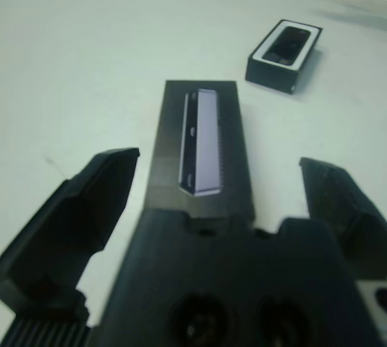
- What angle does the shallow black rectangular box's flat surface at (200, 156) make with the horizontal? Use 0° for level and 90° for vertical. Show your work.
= Normal (right, down, forward): (-0.06, -0.59, -0.81)
Up: (-0.05, -0.57, -0.82)
Result: 1°.
